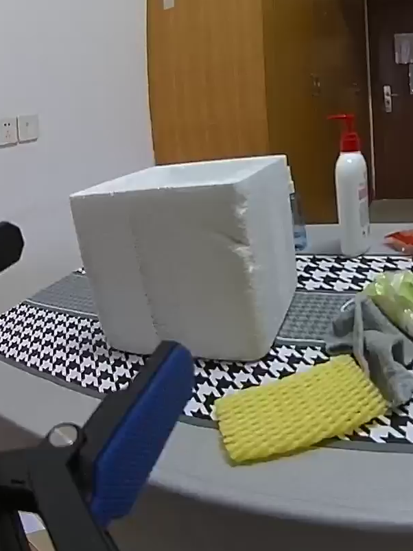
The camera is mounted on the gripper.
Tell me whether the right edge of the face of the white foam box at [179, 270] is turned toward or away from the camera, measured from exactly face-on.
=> Toward the camera
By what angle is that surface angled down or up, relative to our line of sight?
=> 24° down
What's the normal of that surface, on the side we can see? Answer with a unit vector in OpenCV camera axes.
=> x=-0.36, y=0.39, z=-0.85
